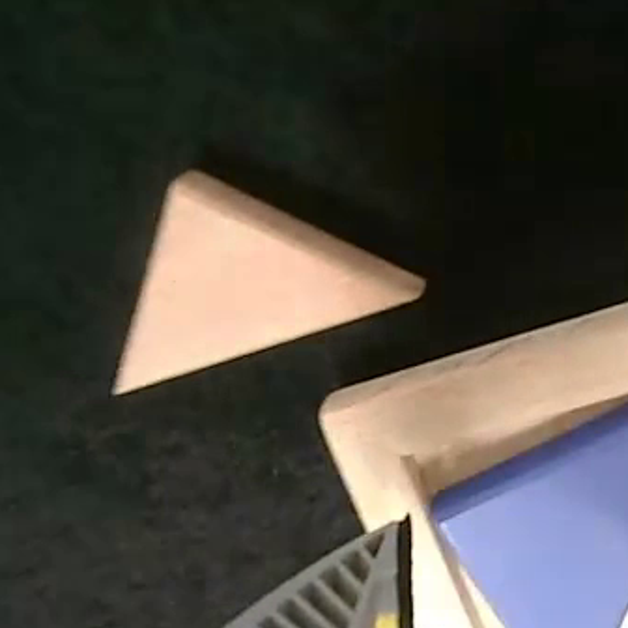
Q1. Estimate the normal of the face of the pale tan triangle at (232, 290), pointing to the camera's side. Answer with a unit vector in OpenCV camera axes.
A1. x=-0.20, y=0.35, z=-0.92

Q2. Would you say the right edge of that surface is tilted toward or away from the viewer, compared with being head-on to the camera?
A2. Toward

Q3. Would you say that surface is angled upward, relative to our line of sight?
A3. No

